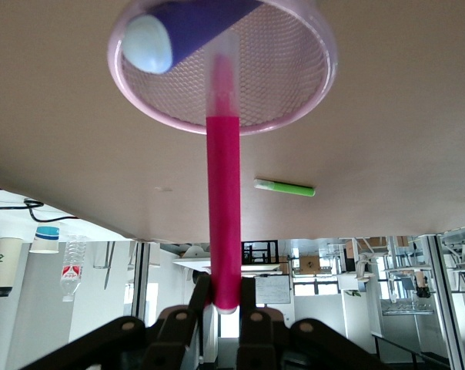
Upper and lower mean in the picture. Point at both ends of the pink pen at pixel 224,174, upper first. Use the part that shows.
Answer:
221,31 and 228,313
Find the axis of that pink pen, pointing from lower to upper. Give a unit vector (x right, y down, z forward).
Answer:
(-0.02, -0.98, -0.19)
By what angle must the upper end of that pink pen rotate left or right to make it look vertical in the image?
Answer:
Turn it 1 degree right.
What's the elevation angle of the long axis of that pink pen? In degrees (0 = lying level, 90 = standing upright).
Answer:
60 degrees.
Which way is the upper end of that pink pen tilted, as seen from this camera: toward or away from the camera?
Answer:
Toward.
